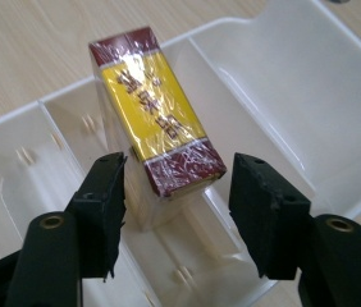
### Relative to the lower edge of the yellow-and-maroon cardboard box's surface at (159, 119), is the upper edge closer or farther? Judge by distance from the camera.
farther

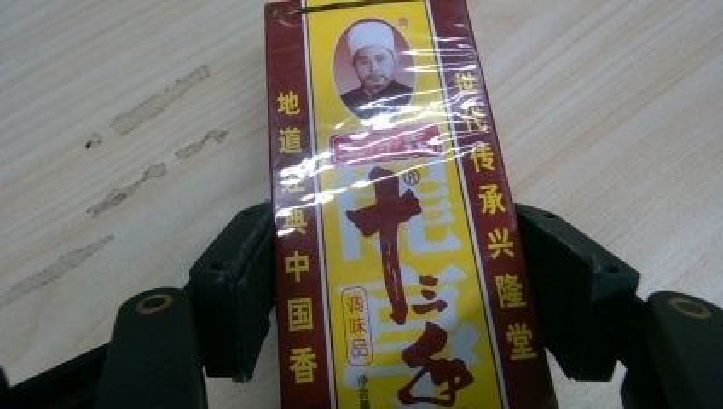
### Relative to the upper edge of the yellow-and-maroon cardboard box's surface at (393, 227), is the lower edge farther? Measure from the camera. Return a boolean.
false

